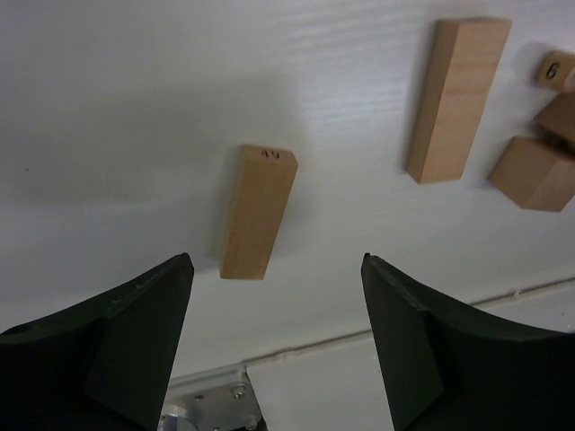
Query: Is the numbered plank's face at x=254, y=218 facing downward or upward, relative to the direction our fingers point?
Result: up
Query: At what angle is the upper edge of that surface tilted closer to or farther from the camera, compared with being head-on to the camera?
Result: 37 deg closer
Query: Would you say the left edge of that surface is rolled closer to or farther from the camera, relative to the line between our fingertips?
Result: closer
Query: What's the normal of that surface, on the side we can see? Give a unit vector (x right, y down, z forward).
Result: [0.18, 0.60, -0.78]
